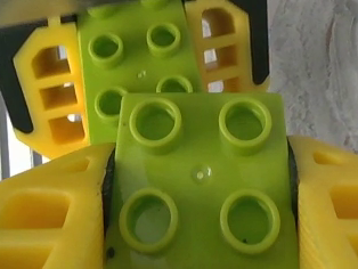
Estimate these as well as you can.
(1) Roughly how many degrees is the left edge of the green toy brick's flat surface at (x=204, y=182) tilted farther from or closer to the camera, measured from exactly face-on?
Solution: Farther by 3°.
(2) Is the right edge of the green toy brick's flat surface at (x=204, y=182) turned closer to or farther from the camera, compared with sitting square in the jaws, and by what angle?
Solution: Closer by 4°.
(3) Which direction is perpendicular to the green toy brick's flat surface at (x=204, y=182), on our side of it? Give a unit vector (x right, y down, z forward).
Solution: x=-0.11, y=-0.23, z=-0.97
